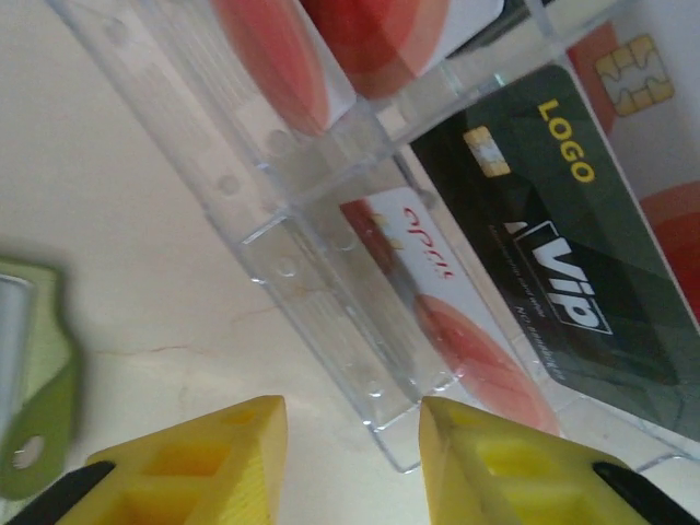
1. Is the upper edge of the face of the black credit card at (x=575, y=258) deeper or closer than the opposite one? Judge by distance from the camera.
closer
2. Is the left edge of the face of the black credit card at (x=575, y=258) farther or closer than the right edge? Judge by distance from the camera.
farther
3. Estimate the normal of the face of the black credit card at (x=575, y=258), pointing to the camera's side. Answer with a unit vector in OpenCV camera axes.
x=-0.72, y=0.65, z=-0.24
